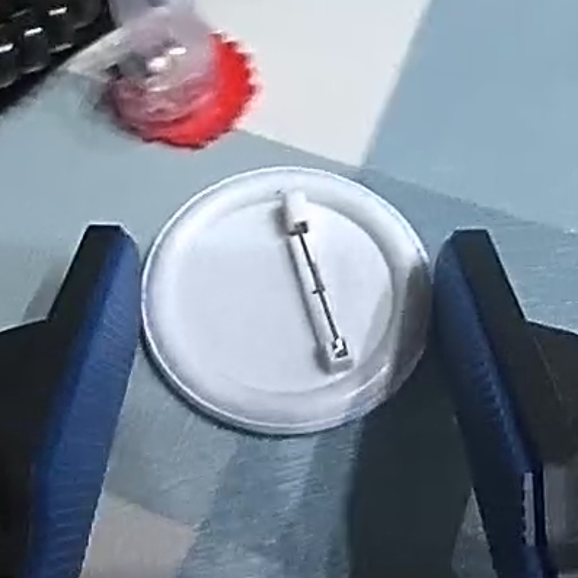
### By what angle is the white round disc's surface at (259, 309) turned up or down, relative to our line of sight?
23 degrees up

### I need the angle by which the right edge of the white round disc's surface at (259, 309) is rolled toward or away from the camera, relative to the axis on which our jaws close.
0 degrees

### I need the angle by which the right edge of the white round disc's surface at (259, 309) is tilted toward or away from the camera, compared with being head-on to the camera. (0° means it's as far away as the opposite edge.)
2 degrees toward

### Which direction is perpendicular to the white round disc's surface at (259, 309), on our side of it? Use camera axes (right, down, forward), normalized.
(0.00, -0.41, -0.91)

